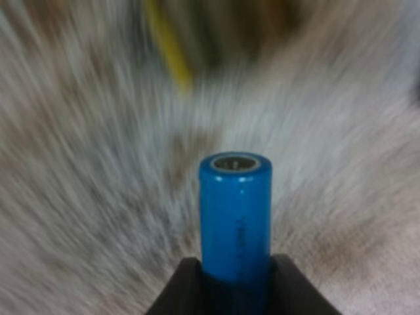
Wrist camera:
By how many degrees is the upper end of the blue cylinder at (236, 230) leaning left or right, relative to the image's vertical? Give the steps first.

Ends: upper (236, 152); lower (236, 314)
Result: 0 deg

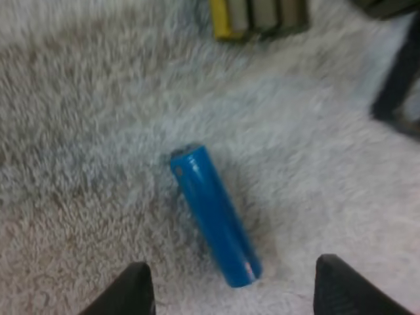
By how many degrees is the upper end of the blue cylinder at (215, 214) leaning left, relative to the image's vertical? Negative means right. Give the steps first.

Ends: upper (183, 148); lower (248, 284)
Result: 26

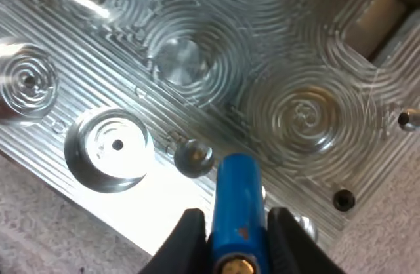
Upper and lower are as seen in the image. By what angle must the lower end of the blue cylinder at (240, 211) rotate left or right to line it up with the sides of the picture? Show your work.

Ends: lower (242, 273); upper (239, 154)
Result: Turn it left by 2 deg

